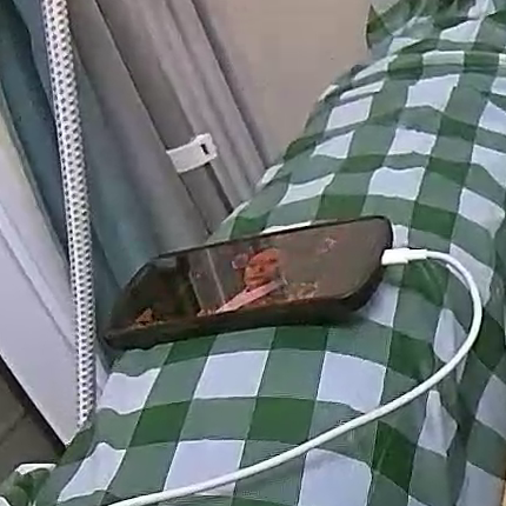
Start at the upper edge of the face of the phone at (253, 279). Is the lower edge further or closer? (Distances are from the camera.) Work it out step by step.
Normal (right, down, forward): (-0.35, -0.82, -0.45)
Result: closer
